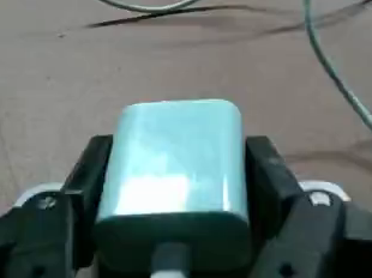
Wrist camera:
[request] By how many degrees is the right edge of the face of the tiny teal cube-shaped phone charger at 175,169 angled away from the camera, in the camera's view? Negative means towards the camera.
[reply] -7
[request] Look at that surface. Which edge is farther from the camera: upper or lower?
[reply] The upper edge.
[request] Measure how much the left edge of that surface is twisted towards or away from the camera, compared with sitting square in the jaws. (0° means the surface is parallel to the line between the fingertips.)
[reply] 2 degrees away from the camera.
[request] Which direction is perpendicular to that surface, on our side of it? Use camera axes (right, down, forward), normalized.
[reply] x=-0.09, y=-0.63, z=-0.77
